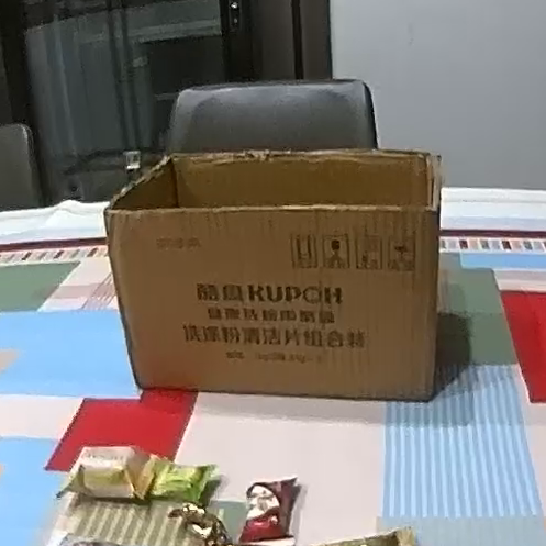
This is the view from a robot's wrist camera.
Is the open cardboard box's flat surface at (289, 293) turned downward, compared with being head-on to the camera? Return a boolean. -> True
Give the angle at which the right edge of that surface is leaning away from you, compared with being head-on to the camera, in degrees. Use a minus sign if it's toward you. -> -13
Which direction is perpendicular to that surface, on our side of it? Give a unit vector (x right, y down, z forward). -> (-0.22, 0.44, -0.87)
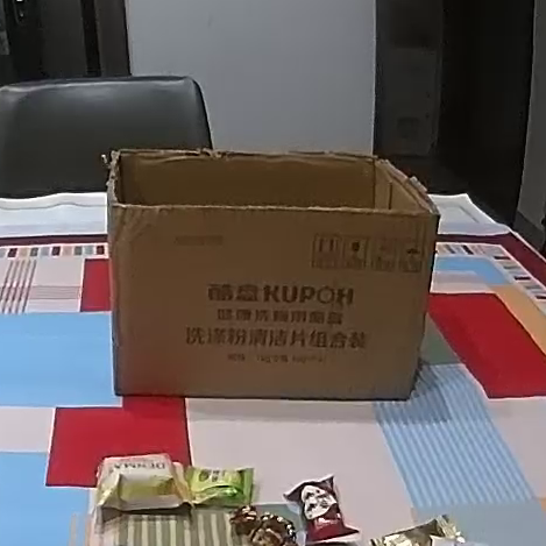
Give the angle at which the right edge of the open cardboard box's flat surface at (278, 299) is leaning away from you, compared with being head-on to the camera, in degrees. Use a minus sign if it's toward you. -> 9
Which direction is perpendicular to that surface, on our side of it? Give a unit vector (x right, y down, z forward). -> (0.13, 0.43, -0.89)
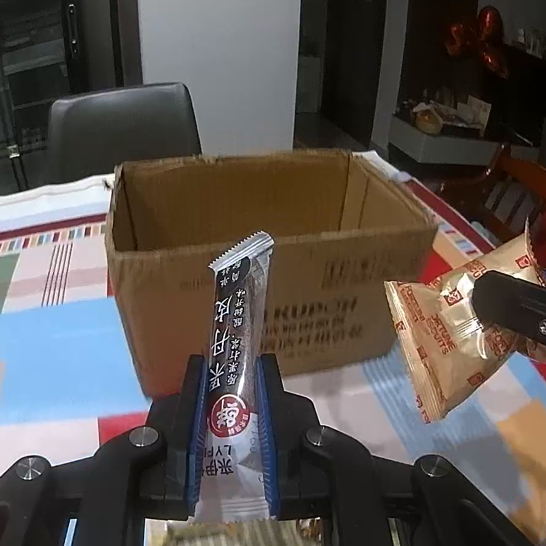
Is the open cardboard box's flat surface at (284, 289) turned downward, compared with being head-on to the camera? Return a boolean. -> True
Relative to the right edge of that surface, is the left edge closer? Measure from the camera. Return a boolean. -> True
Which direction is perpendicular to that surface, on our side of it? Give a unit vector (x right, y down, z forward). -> (0.26, 0.63, -0.73)
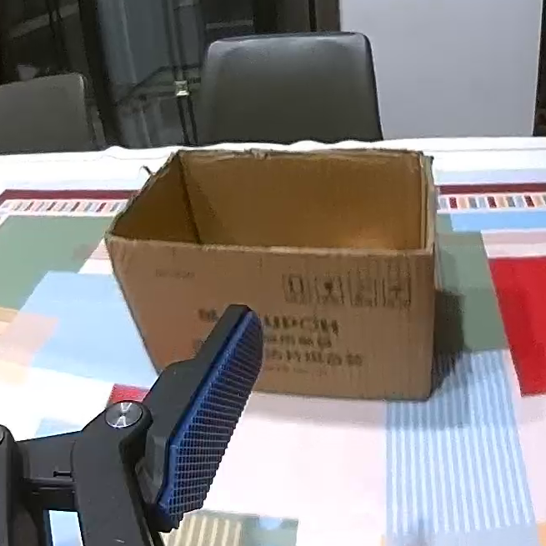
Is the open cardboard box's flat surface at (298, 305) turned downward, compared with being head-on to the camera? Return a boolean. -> True
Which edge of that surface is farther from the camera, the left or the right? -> Left.
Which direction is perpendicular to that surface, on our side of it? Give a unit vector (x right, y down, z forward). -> (-0.25, 0.63, -0.73)
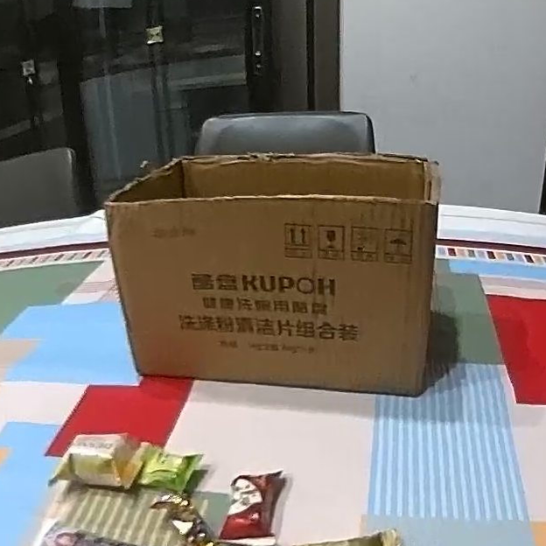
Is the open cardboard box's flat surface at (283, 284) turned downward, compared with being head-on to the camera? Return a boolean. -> True
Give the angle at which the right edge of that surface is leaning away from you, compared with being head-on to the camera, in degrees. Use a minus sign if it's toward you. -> -16
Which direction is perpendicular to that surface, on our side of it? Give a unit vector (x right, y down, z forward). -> (-0.26, 0.42, -0.87)
